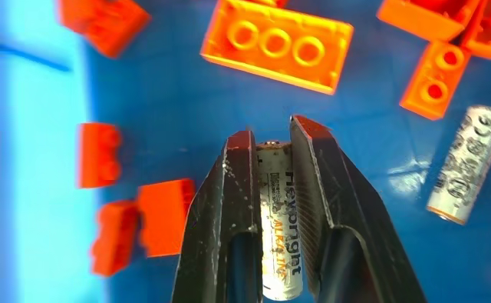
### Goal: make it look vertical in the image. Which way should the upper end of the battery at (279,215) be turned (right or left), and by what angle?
turn it right by 5 degrees

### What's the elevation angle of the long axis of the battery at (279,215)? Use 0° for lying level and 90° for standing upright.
3 degrees

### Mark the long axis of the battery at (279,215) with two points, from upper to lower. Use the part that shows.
(272,141) and (286,300)

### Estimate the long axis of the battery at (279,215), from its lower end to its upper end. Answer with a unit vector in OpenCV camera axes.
(-0.08, -1.00, 0.00)

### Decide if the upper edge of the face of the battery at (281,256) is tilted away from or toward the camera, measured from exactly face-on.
toward

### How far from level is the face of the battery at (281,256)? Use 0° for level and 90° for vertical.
14 degrees

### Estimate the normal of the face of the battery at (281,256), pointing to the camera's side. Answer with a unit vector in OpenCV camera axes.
(0.04, 0.11, -0.99)

